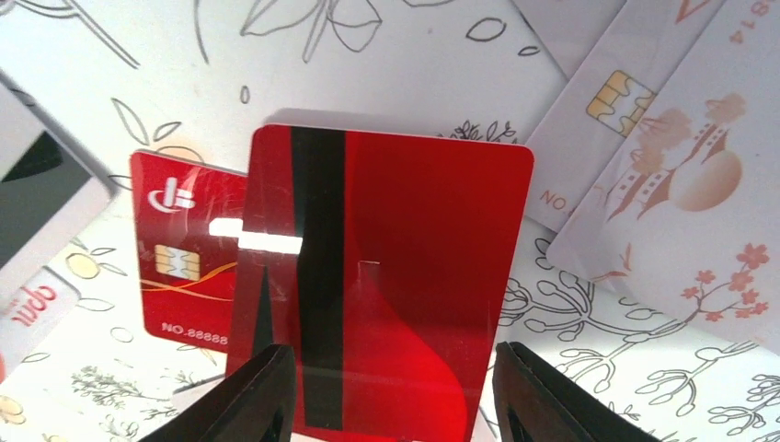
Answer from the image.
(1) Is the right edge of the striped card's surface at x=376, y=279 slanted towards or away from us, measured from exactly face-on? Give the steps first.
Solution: Normal (right, down, forward): [-0.10, 0.41, -0.91]
Result: towards
